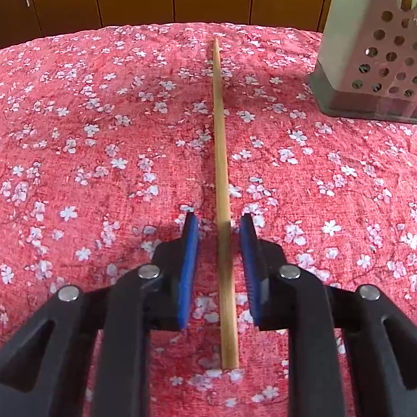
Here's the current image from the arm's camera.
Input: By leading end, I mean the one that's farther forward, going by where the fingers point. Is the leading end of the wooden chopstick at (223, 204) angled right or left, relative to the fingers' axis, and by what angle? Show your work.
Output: Ends: upper (214, 37); lower (230, 369)
Axis, lower to upper (right, down, forward): (-0.01, -0.89, 0.46)
Fingers: (0.02, -0.44, 0.90)
Result: 2 degrees left
